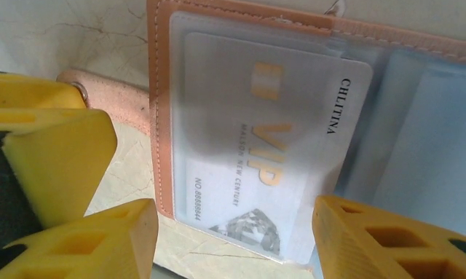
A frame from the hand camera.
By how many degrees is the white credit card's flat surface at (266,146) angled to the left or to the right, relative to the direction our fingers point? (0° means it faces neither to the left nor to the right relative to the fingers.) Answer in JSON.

{"direction": "left", "degrees": 22}

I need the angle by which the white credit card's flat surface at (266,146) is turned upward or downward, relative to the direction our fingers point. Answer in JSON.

{"direction": "none", "degrees": 0}

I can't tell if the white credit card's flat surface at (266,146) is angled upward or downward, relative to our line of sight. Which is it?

down

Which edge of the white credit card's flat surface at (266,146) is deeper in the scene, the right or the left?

left

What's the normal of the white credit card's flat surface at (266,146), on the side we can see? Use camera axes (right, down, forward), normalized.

(-0.37, 0.51, -0.78)

